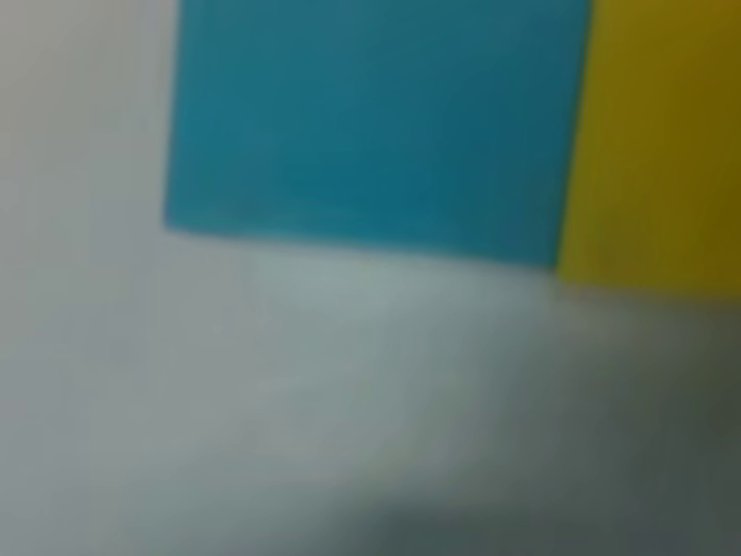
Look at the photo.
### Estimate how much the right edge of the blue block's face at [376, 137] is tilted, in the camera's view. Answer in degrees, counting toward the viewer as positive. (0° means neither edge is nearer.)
6

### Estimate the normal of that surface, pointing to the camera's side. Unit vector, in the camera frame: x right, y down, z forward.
[-0.11, -0.02, -0.99]

